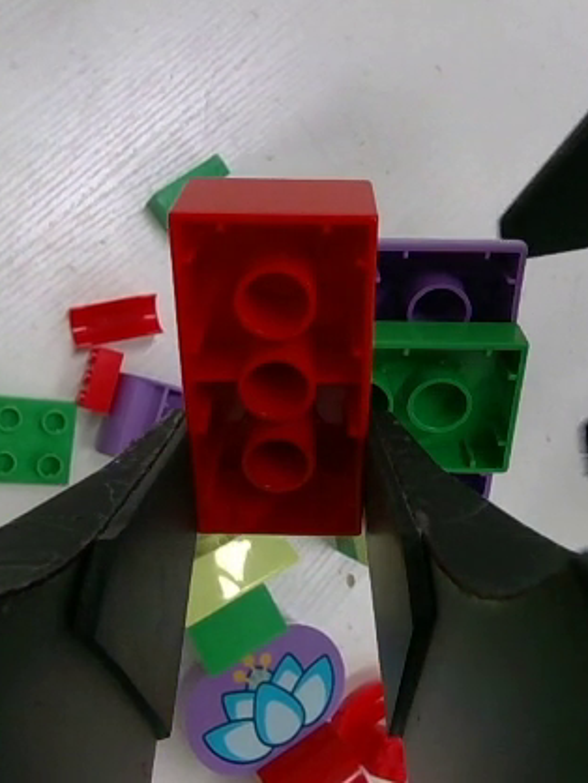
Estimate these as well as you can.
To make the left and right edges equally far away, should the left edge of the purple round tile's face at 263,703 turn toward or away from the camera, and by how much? turn it away from the camera by 12 deg
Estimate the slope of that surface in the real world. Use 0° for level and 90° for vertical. 16 deg
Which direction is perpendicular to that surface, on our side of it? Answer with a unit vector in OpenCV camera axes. x=0.24, y=-0.22, z=-0.95
